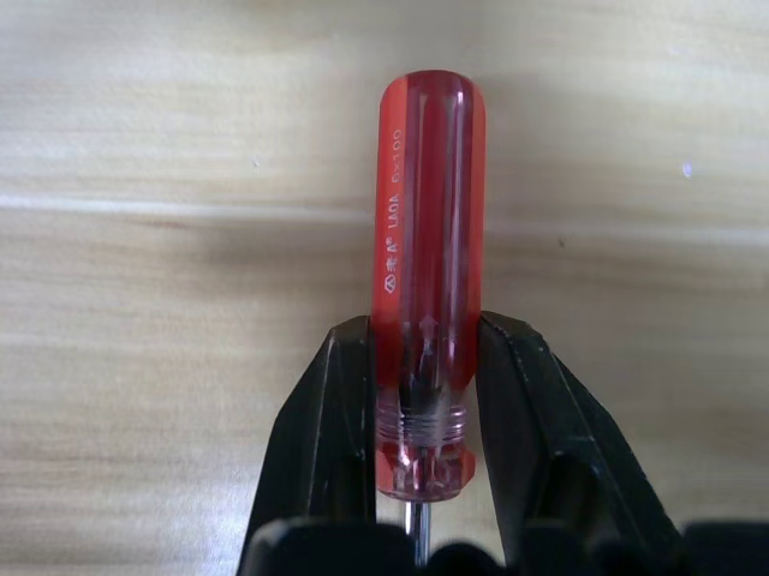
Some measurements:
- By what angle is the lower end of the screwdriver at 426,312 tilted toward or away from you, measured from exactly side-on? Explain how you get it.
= Ends: lower 417,564; upper 434,71
Axis, upper to lower (right, down, forward): (-0.03, 1.00, 0.00)
Result: 4 deg away.
